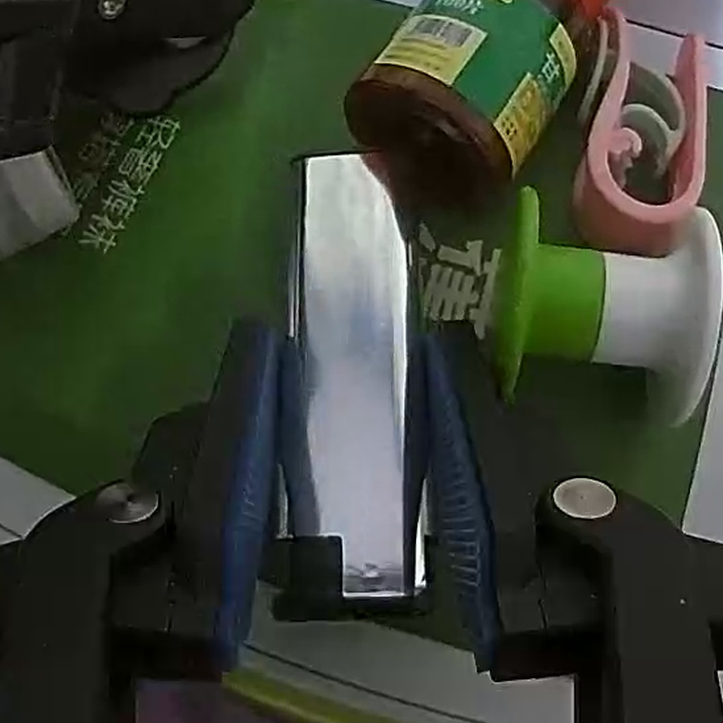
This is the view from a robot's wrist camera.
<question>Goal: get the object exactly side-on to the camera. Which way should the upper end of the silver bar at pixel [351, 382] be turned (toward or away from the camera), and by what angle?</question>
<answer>Turn it toward the camera by 20°.</answer>
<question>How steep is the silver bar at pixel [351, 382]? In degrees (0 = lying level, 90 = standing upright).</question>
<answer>2°.</answer>
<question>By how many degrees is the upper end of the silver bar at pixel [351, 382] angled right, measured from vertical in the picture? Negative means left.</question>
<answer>-1</answer>
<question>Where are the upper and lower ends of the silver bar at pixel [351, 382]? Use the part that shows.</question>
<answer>[346, 154] and [355, 608]</answer>
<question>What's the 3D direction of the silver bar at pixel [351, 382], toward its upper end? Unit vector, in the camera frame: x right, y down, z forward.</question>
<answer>x=-0.03, y=-0.94, z=0.33</answer>
